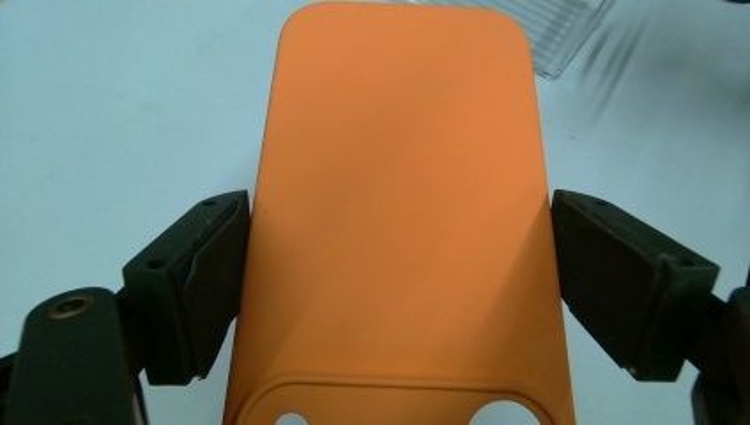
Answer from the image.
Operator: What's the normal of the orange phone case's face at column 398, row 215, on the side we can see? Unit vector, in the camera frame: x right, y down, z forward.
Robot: x=0.02, y=-0.33, z=-0.94
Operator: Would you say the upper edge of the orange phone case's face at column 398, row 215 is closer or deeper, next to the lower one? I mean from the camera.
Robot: Deeper
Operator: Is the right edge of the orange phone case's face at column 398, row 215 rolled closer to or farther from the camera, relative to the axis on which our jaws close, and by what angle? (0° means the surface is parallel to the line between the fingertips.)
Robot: Farther from the camera by 1°
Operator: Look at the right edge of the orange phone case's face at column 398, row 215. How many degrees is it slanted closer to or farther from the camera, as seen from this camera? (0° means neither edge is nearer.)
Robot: Farther from the camera by 5°
